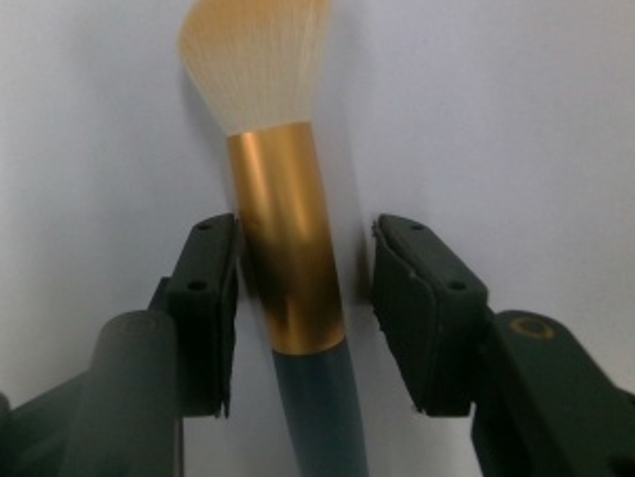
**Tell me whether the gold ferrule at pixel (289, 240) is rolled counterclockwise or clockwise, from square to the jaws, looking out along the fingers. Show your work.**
Ends: upper (267, 129); lower (312, 353)
Axis, lower to upper (right, down, forward): (-0.18, -0.97, -0.18)
Fingers: (-0.11, -0.34, 0.93)
Result: Counterclockwise.

